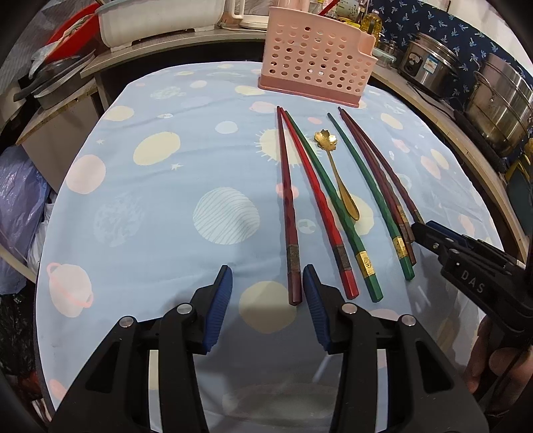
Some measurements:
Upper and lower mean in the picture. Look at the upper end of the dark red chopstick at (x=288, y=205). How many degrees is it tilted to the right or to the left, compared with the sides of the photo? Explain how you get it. Ends: upper (x=277, y=106); lower (x=296, y=305)
Result: left by 5°
